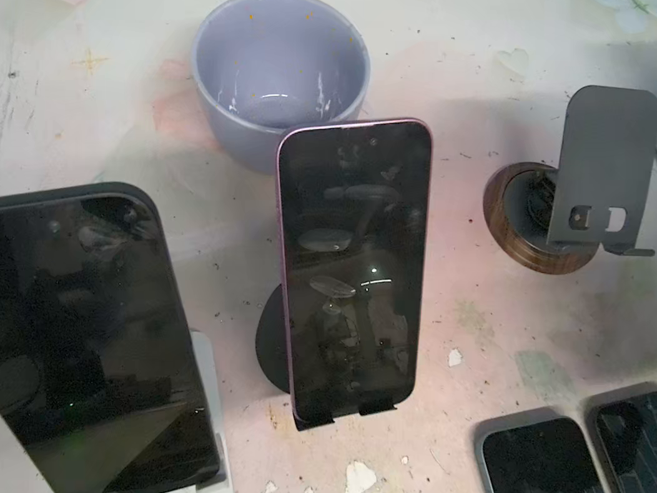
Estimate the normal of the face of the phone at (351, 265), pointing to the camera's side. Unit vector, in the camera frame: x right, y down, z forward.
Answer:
x=0.27, y=0.36, z=-0.89
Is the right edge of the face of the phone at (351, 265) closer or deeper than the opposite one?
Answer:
Deeper
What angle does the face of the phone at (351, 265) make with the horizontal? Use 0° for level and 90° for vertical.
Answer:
48 degrees
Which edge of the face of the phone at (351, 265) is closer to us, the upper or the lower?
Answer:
The upper edge
